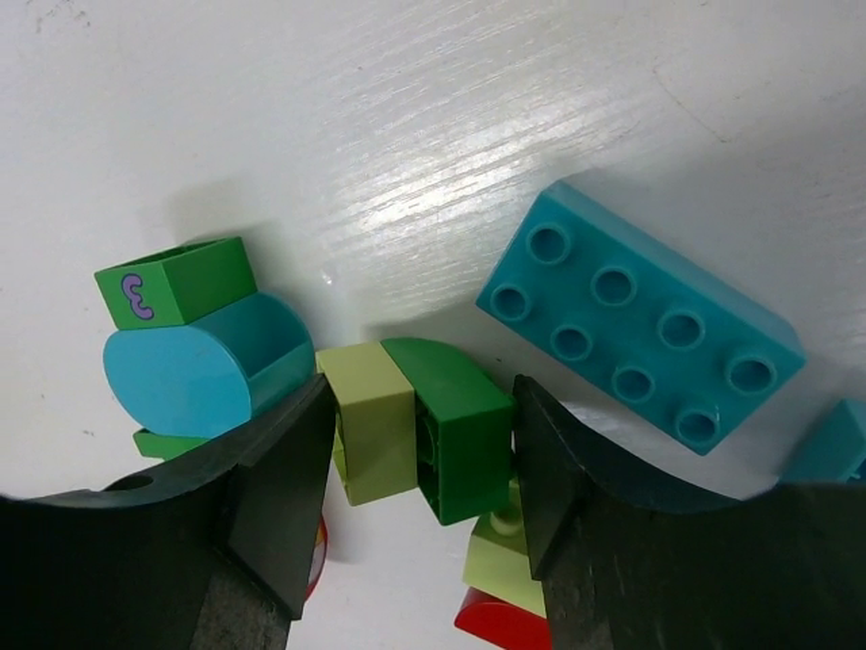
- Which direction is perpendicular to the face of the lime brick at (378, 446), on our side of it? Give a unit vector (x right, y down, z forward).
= x=0.33, y=0.34, z=-0.88
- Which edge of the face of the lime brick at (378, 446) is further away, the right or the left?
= The right edge.
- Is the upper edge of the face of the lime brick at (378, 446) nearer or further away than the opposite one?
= Nearer.
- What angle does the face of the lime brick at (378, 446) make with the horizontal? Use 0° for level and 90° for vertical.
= 43°.
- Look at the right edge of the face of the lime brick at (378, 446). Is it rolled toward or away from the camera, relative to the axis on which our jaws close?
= Away from the camera.
